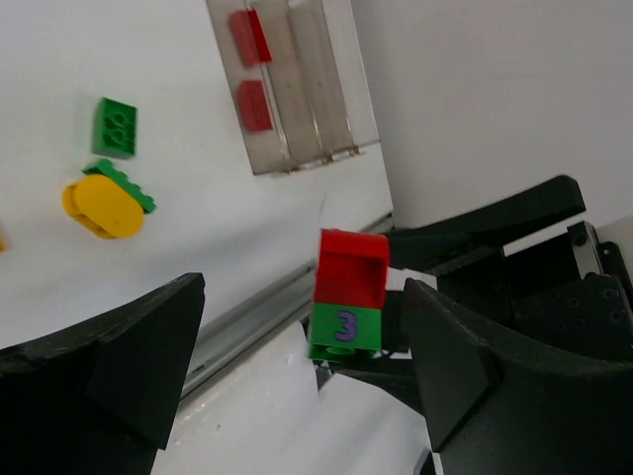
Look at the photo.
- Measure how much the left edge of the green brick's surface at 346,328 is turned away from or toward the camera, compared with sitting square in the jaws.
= 1 degree toward
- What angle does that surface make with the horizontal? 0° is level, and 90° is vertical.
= 50 degrees
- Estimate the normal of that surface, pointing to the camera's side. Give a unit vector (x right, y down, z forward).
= [0.02, -0.26, -0.96]
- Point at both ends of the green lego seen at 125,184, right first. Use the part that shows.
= 155,208 and 94,158
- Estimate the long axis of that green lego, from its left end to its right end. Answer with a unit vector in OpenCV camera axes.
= [0.54, 0.60, 0.59]
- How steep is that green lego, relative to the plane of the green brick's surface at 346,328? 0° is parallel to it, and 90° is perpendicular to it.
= 46 degrees
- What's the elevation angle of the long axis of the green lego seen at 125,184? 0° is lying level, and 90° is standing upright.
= 1 degree
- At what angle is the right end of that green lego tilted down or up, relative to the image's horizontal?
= 40 degrees down
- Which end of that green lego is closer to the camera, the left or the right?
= left
